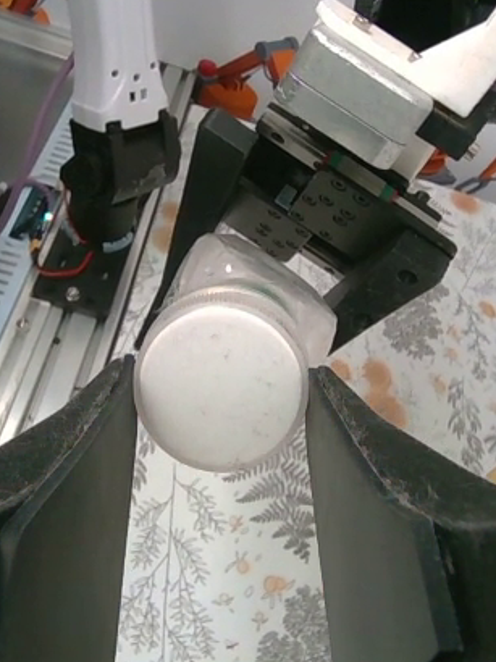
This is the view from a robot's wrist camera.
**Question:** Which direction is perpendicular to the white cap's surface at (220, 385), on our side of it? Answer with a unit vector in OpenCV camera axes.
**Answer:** x=-0.01, y=0.19, z=-0.98

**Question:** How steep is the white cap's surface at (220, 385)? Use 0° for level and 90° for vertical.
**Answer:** 48°

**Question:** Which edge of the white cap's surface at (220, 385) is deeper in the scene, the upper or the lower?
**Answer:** the lower edge

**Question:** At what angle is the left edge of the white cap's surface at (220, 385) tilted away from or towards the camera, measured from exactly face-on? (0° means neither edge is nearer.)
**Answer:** away from the camera by 3°

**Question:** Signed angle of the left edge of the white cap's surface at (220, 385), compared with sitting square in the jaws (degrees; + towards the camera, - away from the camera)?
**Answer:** -2

